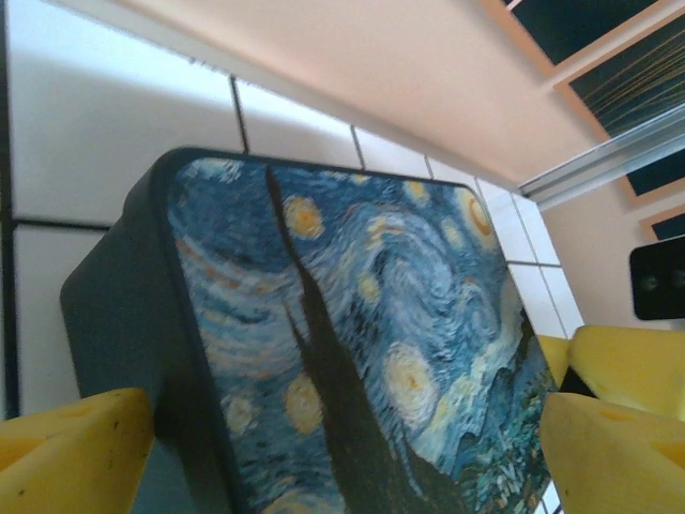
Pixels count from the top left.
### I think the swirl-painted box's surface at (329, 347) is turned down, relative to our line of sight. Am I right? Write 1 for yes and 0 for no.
0

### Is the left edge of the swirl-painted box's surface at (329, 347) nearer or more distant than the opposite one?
Nearer.

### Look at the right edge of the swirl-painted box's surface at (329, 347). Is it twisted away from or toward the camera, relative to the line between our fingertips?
Away.

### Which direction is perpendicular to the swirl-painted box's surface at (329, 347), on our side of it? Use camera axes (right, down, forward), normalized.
(0.68, -0.36, -0.63)

